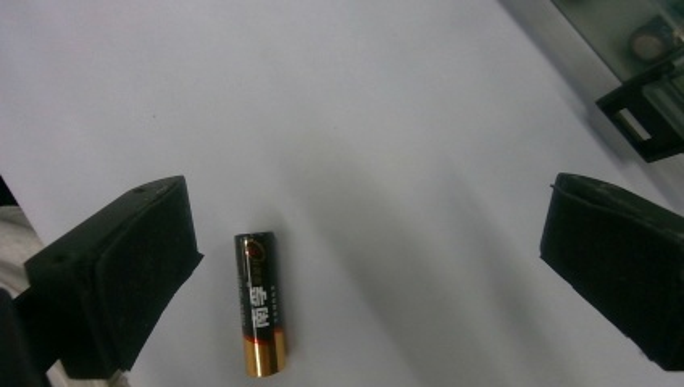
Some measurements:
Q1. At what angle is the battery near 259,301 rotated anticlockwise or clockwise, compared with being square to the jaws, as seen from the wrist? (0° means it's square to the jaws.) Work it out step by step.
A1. Ends: upper 253,233; lower 267,376
Axis, lower to upper (right, down, forward): (-0.10, -0.99, 0.03)
Fingers: (-0.01, -0.31, 0.95)
Result: 7 degrees anticlockwise

